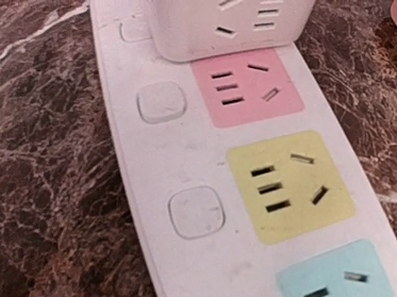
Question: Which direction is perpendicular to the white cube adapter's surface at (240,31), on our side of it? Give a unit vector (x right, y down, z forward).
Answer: (0.31, 0.84, -0.45)

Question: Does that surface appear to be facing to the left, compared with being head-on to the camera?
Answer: no

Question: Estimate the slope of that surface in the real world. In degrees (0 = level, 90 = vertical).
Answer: 87 deg

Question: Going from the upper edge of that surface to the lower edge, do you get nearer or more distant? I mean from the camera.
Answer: more distant

